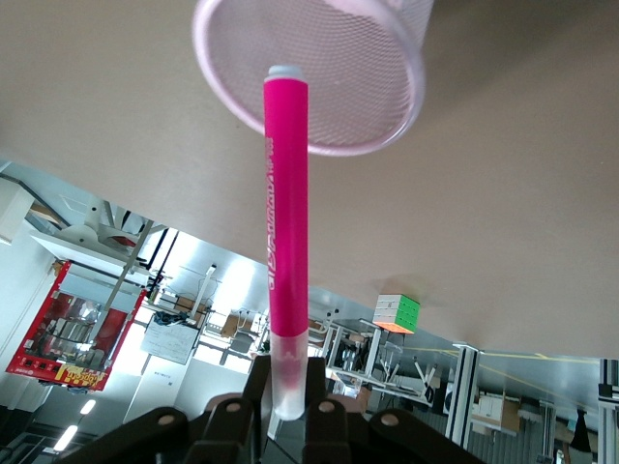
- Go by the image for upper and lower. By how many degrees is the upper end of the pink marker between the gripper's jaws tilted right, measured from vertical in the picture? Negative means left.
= -1
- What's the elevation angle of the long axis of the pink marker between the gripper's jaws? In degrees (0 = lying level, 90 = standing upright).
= 52 degrees
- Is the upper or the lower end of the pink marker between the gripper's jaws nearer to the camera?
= the upper end
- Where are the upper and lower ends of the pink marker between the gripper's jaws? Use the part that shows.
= [285, 66] and [289, 420]
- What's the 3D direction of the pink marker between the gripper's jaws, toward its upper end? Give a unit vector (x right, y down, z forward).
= x=0.01, y=-0.96, z=-0.26
